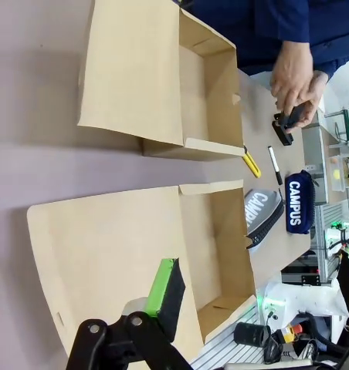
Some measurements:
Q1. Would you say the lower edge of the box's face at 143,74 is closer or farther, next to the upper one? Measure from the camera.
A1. Closer

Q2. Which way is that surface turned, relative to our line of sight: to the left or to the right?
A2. Right

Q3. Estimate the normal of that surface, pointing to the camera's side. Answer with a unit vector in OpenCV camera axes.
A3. x=0.84, y=-0.10, z=-0.53

